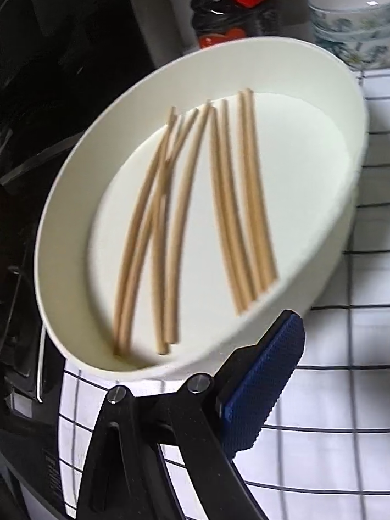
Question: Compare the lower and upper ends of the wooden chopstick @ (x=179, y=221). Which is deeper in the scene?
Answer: the upper end

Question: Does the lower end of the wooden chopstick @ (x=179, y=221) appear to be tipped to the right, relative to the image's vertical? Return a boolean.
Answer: false

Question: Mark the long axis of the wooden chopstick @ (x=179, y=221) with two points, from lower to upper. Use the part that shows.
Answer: (x=171, y=344) and (x=209, y=102)

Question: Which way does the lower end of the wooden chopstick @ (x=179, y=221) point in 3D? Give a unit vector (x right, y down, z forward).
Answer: x=-0.09, y=0.89, z=-0.46

